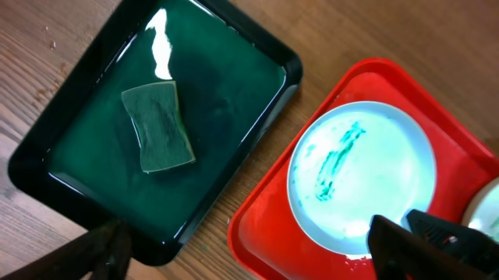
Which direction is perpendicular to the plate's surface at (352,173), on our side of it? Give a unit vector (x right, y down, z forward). [0.08, 0.08, -0.99]
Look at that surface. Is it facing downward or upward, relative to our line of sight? Down
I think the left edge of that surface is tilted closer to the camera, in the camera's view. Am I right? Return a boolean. True
